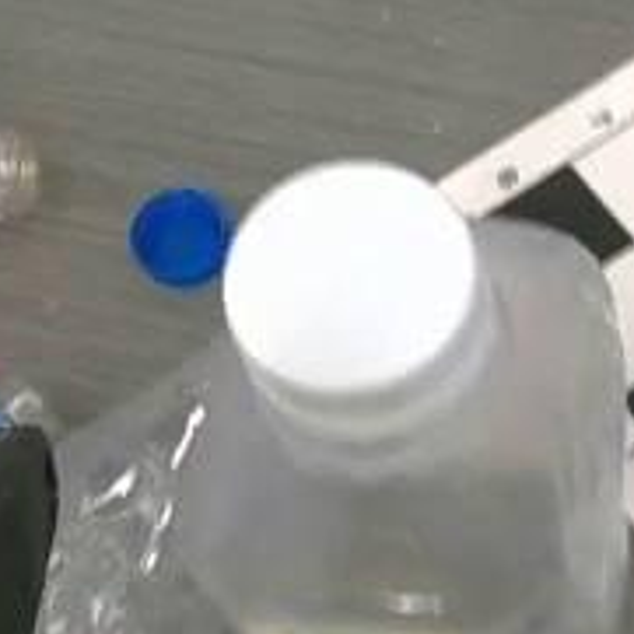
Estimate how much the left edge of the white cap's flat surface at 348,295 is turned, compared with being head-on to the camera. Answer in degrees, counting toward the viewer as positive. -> -8
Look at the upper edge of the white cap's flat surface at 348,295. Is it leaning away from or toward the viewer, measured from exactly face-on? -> away
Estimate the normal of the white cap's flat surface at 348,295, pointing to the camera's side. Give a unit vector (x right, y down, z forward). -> (-0.14, -0.34, -0.93)
